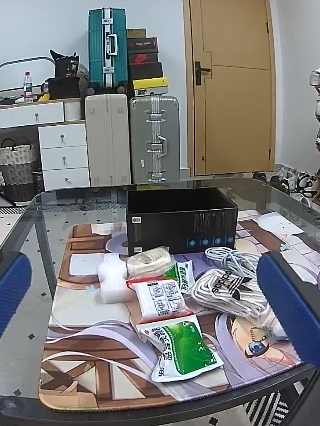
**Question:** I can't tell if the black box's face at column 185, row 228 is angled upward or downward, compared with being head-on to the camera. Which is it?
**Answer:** downward

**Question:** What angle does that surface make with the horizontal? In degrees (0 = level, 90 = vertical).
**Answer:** 89 degrees

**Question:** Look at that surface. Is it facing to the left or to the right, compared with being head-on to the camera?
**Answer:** to the right

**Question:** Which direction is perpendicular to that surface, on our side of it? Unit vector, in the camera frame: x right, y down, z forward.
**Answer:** (0.12, 0.36, -0.92)

